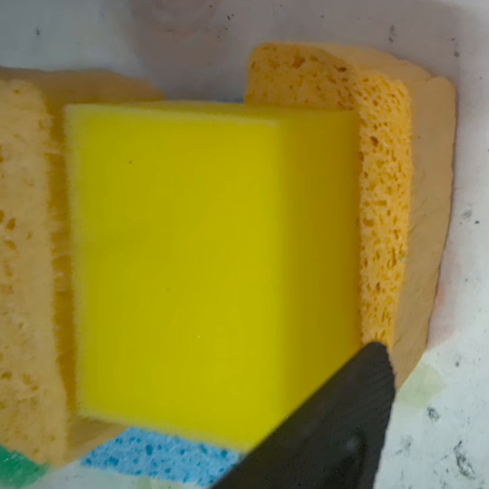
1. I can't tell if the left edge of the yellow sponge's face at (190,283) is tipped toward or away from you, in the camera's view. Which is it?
Away from me
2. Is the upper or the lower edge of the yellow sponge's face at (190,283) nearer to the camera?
The upper edge
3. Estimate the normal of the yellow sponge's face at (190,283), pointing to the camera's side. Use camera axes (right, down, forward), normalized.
[-0.72, 0.28, -0.64]
